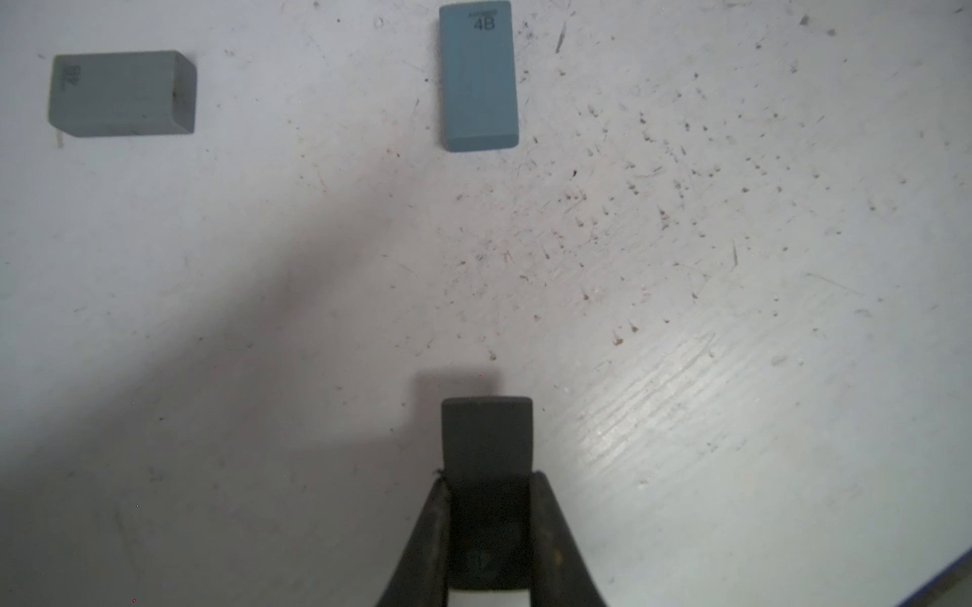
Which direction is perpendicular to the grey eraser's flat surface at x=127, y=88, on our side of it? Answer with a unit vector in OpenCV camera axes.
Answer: x=-0.02, y=-0.04, z=-1.00
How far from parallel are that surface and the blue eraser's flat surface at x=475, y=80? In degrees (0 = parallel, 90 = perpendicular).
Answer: 0 degrees.
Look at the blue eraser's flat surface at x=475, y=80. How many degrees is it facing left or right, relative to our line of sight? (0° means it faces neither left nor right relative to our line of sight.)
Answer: Left by 3 degrees.
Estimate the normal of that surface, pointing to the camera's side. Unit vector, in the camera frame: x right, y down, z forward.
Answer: x=-0.02, y=-0.05, z=-1.00
